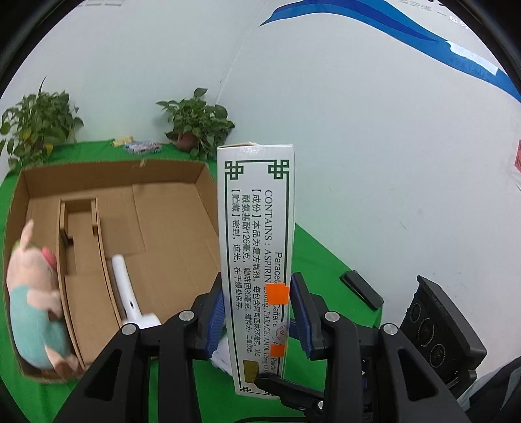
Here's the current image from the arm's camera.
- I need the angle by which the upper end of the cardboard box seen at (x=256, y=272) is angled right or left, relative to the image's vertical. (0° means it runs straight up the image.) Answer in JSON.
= {"direction": "none", "degrees": 0}
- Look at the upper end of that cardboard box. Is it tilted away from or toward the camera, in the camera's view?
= toward
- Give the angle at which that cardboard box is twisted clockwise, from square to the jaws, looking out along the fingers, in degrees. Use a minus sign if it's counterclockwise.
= 0
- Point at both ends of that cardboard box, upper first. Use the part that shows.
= (x=256, y=144) and (x=258, y=397)
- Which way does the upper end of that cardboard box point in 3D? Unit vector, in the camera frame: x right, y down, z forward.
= [0.00, -1.00, -0.10]
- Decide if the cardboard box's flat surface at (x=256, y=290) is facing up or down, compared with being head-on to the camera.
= down
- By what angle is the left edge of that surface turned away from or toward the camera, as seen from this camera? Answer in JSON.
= {"direction": "away", "degrees": 11}
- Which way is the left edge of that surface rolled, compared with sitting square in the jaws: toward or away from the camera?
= away
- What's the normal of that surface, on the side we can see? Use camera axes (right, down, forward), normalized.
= [-0.15, 0.09, -0.99]
